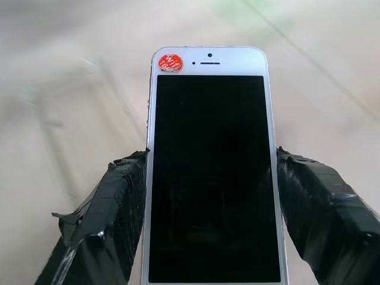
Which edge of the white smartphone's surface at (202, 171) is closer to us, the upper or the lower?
the lower edge
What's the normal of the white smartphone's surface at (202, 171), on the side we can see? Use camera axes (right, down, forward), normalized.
[-0.04, -0.37, -0.93]
